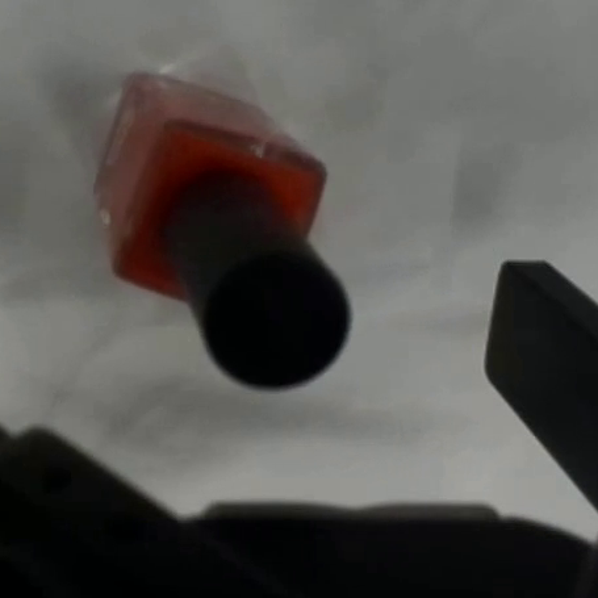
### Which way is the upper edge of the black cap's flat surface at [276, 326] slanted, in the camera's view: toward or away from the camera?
Toward the camera.

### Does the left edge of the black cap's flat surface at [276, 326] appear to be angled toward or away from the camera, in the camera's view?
Toward the camera.

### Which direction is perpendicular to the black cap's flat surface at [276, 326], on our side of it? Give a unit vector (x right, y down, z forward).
x=0.19, y=0.34, z=-0.92

